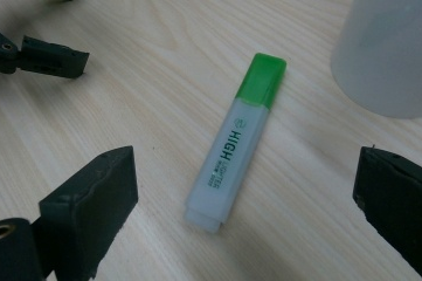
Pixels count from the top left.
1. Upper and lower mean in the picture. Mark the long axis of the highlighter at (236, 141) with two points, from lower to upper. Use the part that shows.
(199, 227) and (273, 55)
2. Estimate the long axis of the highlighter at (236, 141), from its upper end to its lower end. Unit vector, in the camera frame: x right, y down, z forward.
[-0.40, 0.87, -0.30]
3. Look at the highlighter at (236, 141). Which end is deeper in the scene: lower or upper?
Upper
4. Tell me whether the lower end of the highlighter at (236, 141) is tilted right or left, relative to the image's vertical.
Left
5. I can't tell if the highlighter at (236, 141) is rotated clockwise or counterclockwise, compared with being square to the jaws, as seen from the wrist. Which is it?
Clockwise
